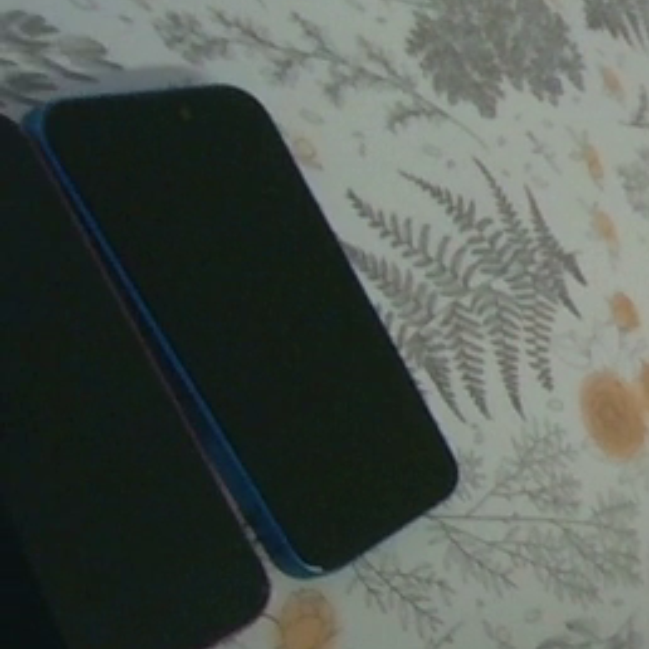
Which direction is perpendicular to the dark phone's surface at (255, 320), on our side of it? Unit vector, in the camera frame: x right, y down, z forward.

x=0.64, y=-0.31, z=-0.70

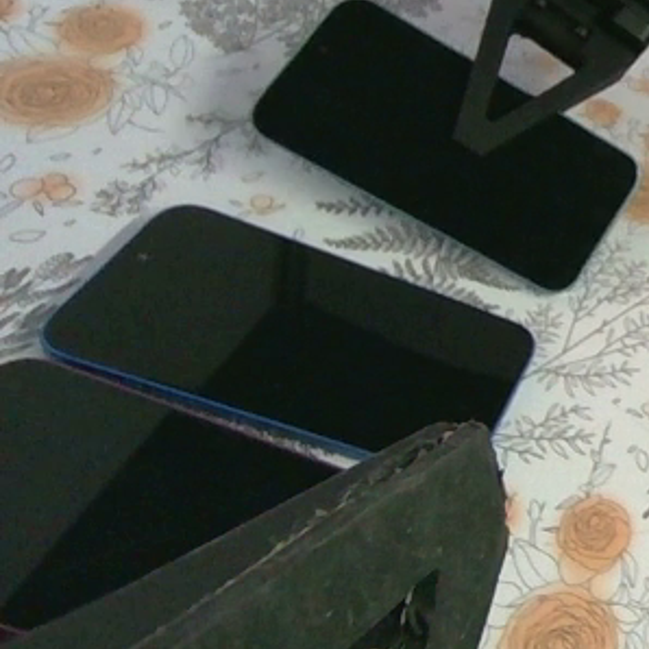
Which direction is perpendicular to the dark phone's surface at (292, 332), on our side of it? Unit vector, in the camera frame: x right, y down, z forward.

x=0.03, y=-0.54, z=-0.84

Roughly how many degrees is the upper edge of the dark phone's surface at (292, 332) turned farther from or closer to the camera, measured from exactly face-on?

32 degrees farther

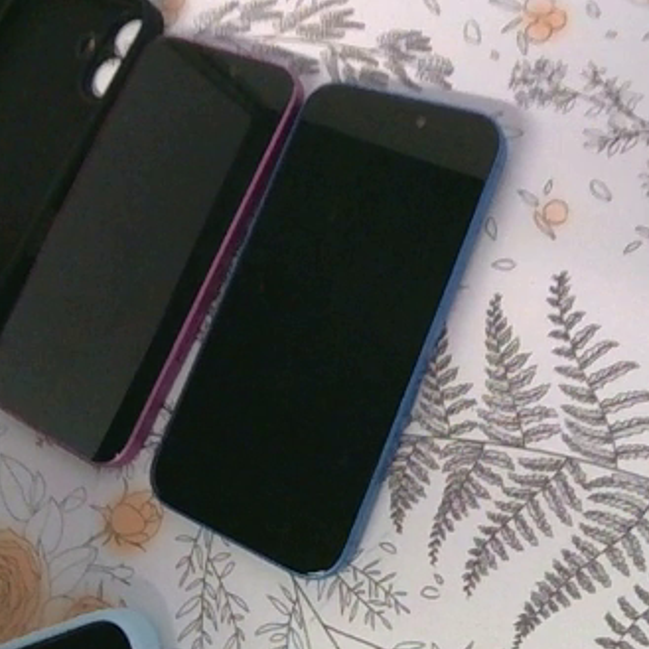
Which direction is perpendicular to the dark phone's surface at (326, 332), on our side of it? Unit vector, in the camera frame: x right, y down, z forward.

x=-0.37, y=-0.22, z=-0.90

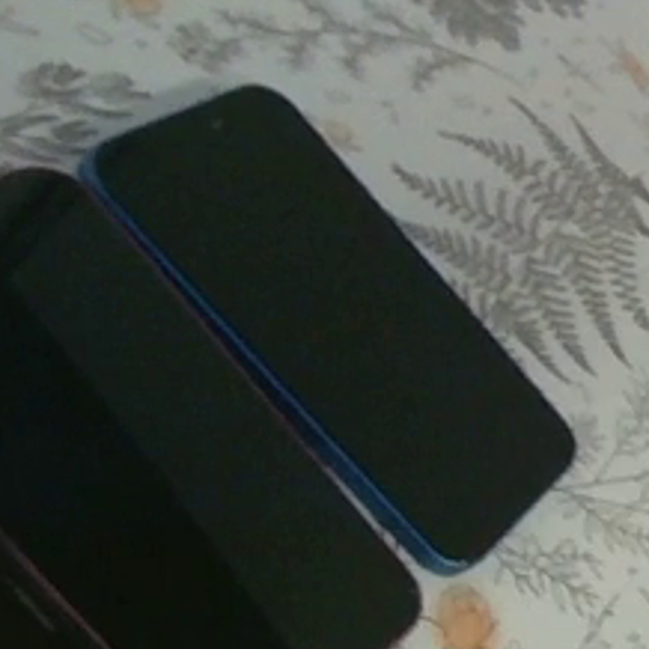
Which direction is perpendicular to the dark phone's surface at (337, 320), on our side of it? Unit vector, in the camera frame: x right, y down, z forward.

x=0.48, y=-0.45, z=-0.75

